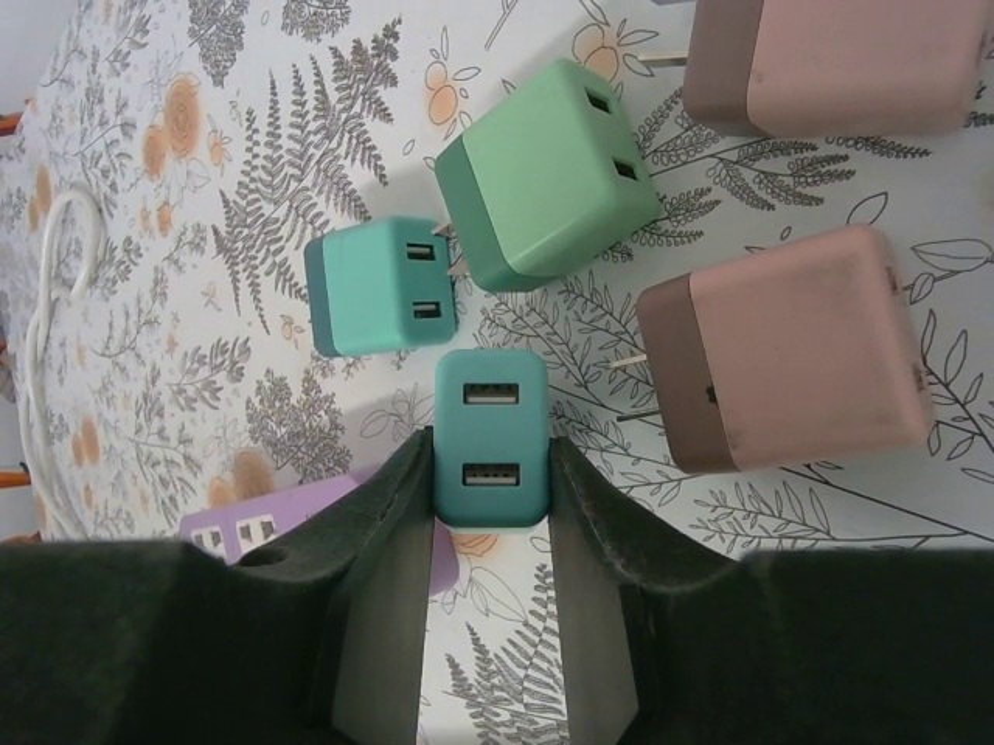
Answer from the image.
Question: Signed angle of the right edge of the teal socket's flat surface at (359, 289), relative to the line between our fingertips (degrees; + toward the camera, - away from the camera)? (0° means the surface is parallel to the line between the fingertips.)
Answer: 36

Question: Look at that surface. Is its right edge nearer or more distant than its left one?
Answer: nearer

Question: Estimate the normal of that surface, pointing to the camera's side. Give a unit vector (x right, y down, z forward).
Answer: x=-0.60, y=0.10, z=-0.79

